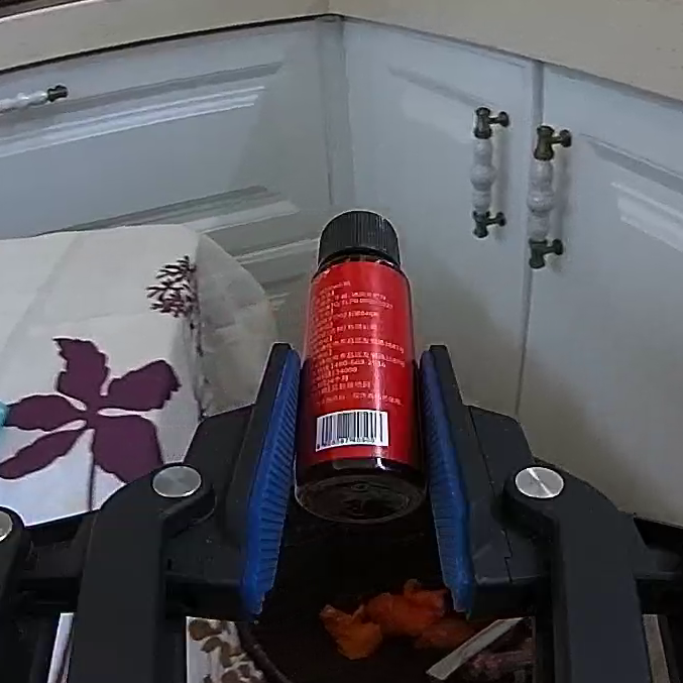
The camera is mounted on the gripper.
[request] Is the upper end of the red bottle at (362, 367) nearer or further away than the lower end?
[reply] Further away.
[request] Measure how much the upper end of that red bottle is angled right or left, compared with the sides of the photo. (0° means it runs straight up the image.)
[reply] 0°.
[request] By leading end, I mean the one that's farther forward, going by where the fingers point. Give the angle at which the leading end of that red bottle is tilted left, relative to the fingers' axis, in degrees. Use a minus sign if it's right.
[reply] 0
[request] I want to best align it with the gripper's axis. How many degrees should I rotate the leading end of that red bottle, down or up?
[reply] Turn it down by 27°.
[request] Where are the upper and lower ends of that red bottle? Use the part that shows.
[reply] (361, 211) and (362, 522)
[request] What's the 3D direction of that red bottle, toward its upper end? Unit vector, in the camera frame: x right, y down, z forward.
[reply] (0.02, -0.81, 0.58)
